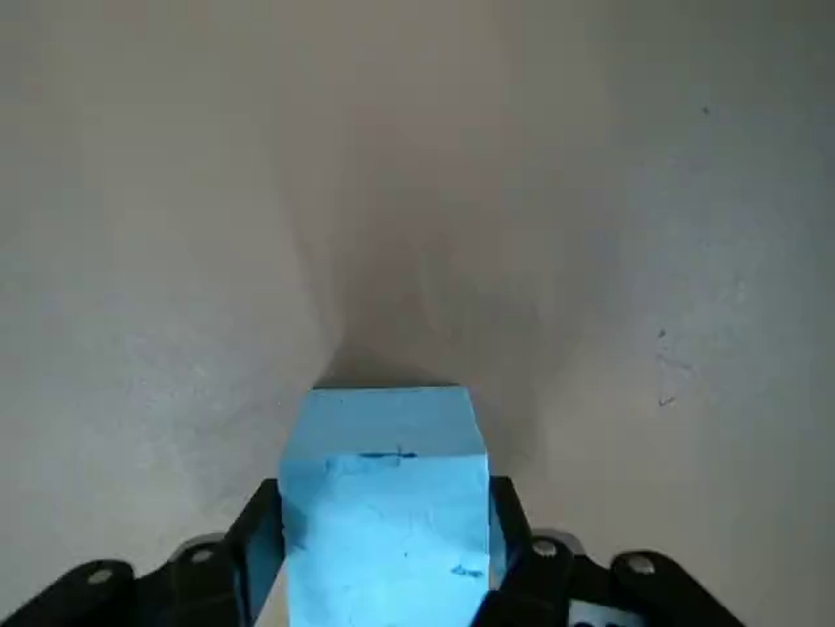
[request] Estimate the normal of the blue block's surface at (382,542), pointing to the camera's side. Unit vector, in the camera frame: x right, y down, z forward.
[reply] (0.04, 0.06, -1.00)
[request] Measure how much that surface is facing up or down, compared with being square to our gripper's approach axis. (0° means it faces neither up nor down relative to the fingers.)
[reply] 3 degrees up
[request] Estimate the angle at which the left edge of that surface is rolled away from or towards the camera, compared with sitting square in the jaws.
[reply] 3 degrees towards the camera
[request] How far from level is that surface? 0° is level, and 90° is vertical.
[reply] 7 degrees
